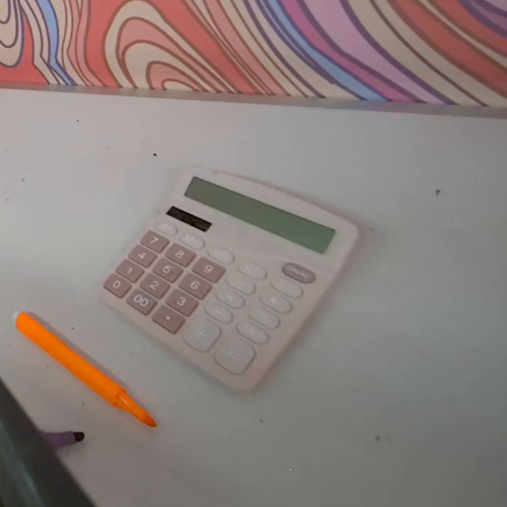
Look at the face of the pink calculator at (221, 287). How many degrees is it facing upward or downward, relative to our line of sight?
Up by 30 degrees
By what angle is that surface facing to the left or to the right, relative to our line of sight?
Left by 4 degrees
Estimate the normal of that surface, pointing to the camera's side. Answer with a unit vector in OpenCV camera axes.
[-0.04, -0.55, -0.84]
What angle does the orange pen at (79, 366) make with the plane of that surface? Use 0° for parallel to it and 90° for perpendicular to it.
3 degrees
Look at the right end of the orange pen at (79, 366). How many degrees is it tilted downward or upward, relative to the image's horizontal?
Down by 38 degrees
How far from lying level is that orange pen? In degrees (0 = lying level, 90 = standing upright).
2 degrees
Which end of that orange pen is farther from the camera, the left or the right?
Left
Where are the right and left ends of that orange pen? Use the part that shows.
(155, 427) and (15, 315)
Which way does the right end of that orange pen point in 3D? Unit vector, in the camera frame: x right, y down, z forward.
[0.89, 0.39, -0.23]
